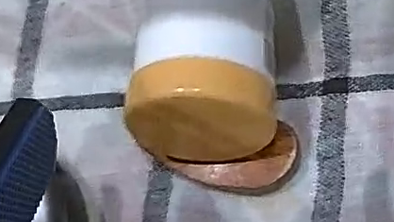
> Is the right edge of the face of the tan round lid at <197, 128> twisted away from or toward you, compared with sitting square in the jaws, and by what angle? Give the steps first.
Normal (right, down, forward): x=-0.09, y=0.87, z=-0.49
Line between the fingertips: x=1.00, y=0.01, z=-0.04
Result: toward by 3 degrees
